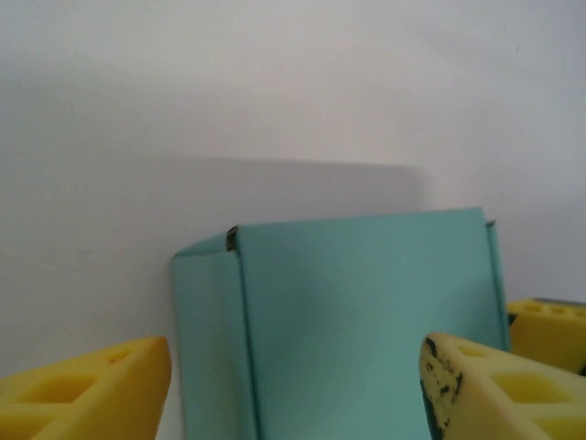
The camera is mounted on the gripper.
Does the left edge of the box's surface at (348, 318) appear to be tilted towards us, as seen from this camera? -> yes
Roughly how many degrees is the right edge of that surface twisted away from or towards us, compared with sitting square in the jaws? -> 37 degrees away
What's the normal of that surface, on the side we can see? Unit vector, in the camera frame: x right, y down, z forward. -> (0.59, -0.12, -0.80)
